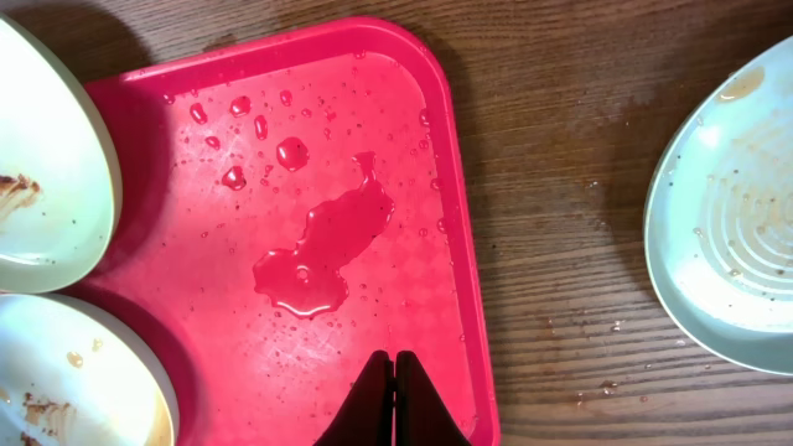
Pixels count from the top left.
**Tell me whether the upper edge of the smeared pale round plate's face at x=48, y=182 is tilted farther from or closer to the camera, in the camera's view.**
Closer.

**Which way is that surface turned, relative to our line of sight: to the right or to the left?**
Left.

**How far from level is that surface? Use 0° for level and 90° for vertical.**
5°.

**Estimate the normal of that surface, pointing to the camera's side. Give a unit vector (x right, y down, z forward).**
(-0.09, 0.35, -0.93)

